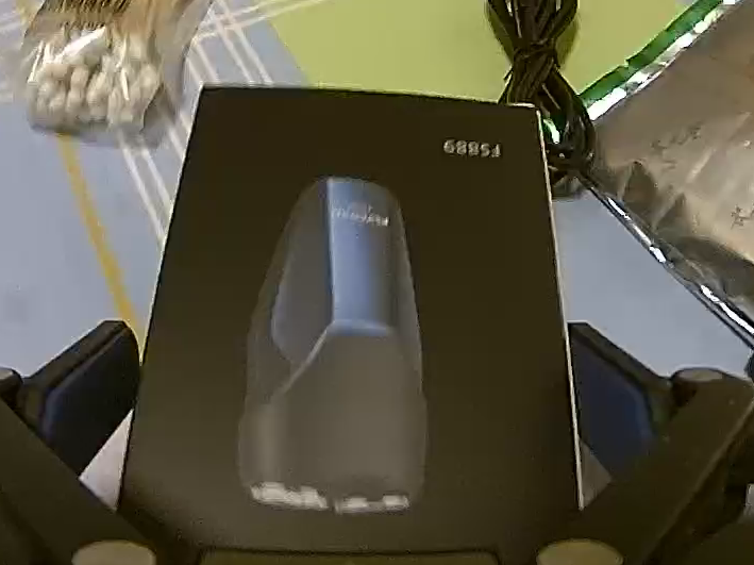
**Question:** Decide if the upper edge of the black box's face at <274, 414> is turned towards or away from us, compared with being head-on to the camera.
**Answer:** away

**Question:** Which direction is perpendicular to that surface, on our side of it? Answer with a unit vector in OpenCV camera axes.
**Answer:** x=0.05, y=-0.50, z=-0.86

